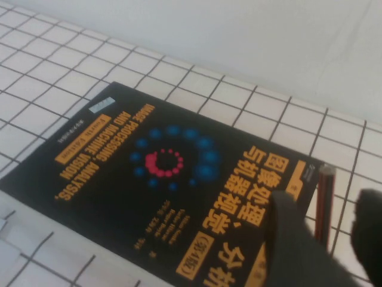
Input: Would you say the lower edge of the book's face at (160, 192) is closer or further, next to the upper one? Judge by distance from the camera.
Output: Closer.
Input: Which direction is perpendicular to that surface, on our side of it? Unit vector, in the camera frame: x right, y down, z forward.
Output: x=0.04, y=-0.68, z=-0.73
